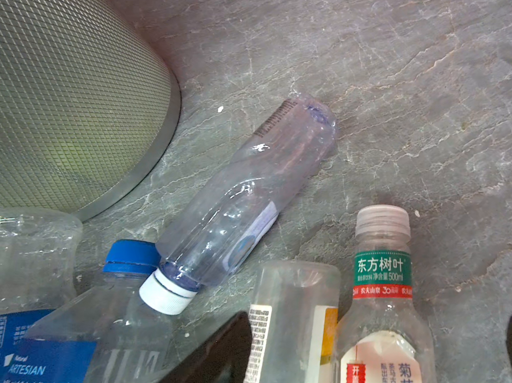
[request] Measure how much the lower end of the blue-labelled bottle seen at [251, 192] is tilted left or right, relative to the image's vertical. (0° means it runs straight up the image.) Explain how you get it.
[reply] Ends: lower [154, 308]; upper [324, 104]
Result: 40° left
